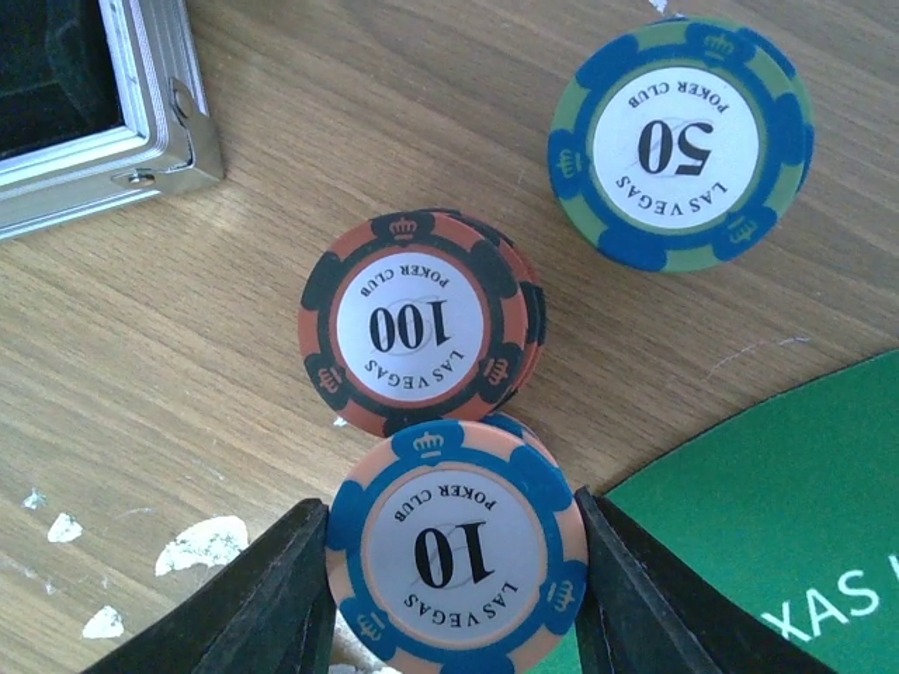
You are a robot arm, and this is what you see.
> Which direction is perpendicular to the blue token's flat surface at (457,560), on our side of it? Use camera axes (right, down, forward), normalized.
[-0.11, -0.01, -0.99]
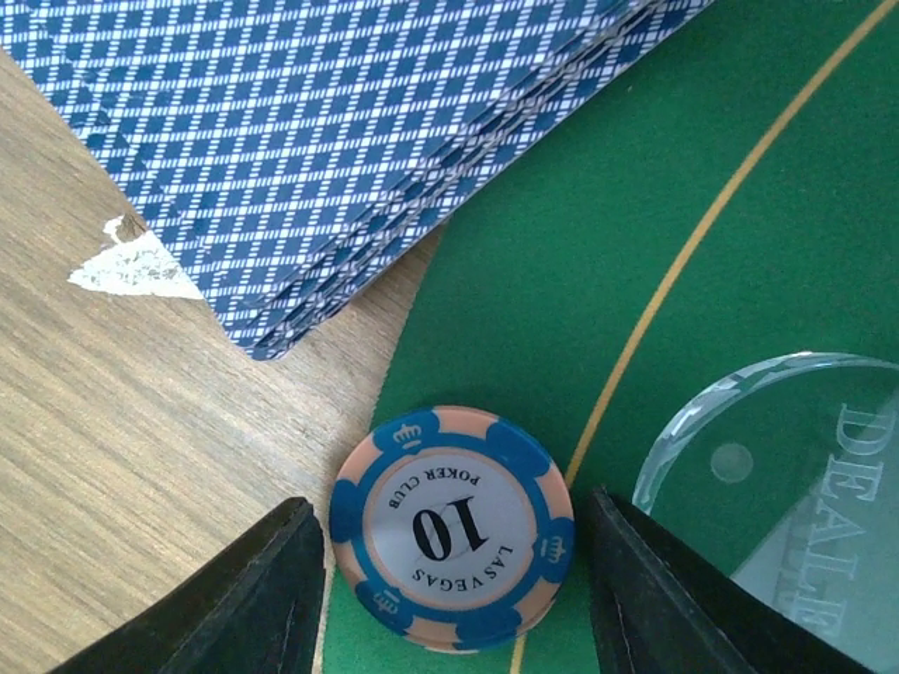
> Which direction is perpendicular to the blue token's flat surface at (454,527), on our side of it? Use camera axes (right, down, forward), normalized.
[-0.11, 0.11, -0.99]
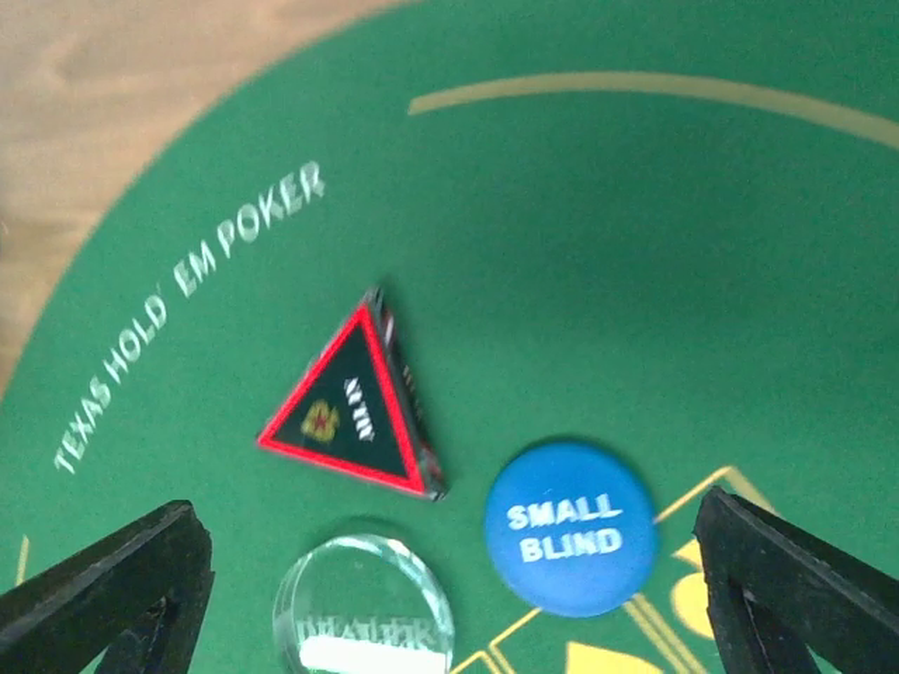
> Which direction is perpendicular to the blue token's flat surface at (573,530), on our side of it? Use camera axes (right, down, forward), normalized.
[-0.33, -0.05, -0.94]
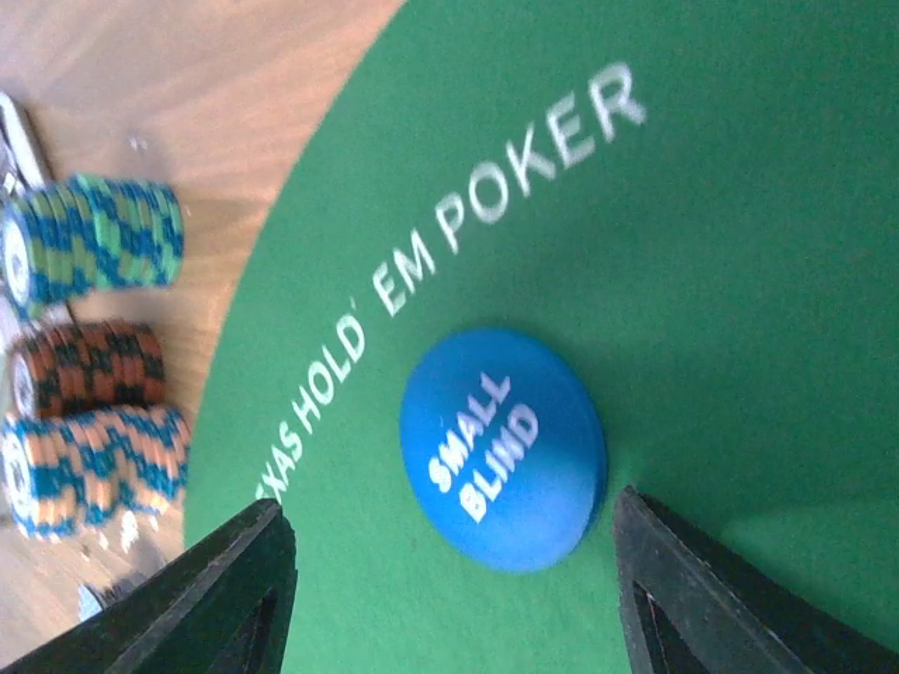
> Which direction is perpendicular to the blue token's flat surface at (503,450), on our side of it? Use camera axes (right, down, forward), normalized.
[-0.63, 0.07, -0.78]
